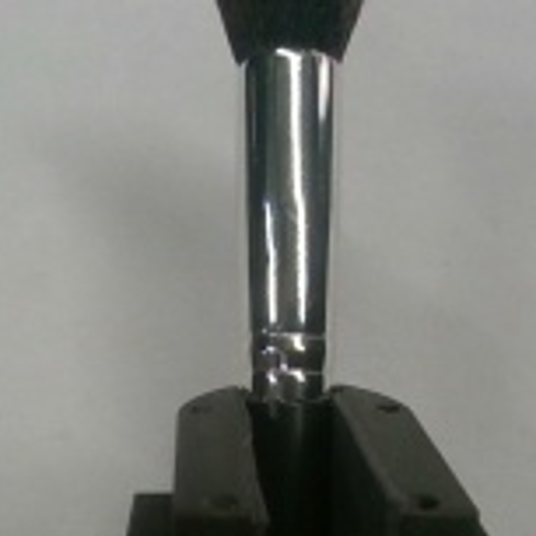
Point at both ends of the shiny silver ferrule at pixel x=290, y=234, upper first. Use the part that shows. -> x=291, y=49 and x=288, y=401
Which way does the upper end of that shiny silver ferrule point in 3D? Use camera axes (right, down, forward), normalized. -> (0.00, -0.99, 0.13)
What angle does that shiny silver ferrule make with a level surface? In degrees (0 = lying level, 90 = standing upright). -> 20 deg
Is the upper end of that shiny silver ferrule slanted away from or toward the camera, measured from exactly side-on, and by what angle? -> 10 deg away from the camera
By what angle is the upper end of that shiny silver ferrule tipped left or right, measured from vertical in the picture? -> 1 deg right
